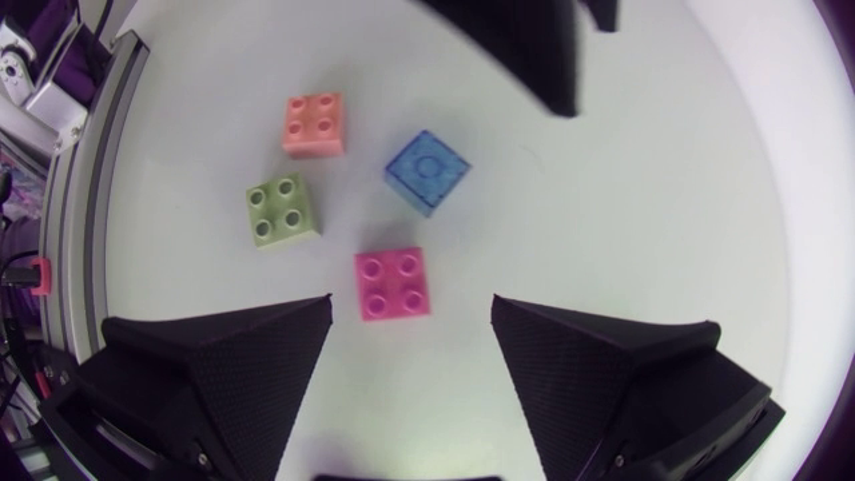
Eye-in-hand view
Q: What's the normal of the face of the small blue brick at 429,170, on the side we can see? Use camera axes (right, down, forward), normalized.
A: x=0.11, y=-0.15, z=-0.98
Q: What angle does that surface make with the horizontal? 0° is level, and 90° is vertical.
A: 1 degree
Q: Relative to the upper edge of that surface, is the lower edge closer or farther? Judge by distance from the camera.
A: closer
